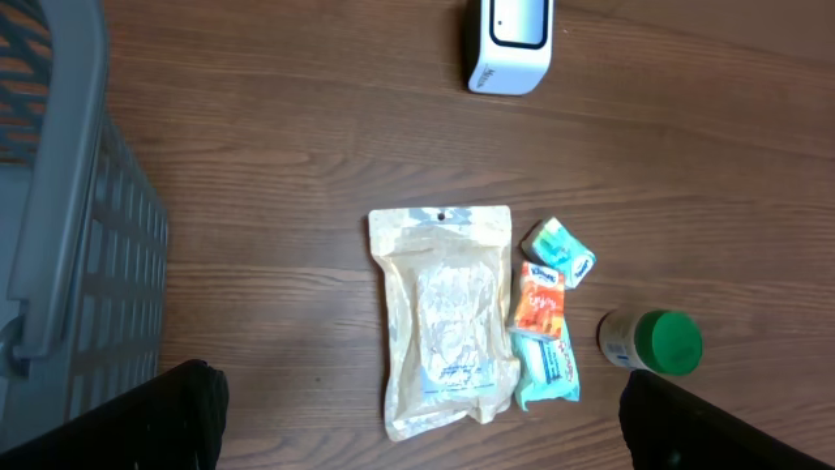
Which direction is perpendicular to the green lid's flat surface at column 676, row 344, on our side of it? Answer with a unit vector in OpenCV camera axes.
(0.23, -0.18, -0.96)

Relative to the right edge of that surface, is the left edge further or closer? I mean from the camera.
Closer.

